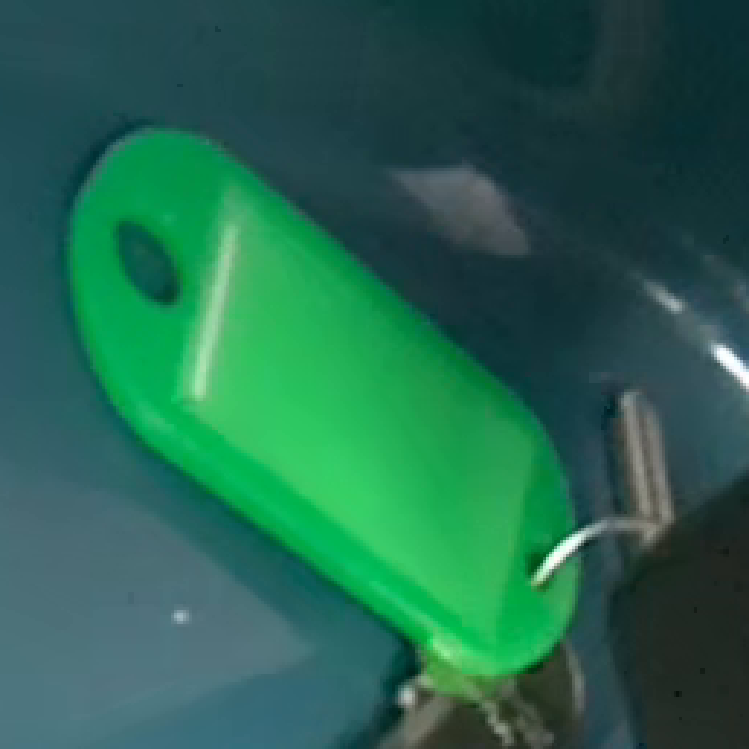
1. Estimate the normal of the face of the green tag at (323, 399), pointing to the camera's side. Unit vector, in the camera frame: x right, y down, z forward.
x=0.62, y=-0.37, z=-0.69
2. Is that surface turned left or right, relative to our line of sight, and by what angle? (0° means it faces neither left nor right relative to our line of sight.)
41° right
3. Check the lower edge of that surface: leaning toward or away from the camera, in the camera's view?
toward
